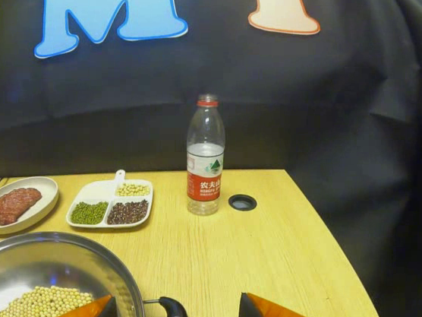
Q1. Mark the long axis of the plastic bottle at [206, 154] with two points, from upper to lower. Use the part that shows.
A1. [209, 94] and [201, 214]

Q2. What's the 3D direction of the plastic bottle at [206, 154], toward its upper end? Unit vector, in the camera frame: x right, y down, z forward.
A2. [0.07, -0.97, -0.24]

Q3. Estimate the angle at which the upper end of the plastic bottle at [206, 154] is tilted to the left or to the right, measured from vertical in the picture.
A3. 4° right

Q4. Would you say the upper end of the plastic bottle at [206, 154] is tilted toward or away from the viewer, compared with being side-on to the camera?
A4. toward

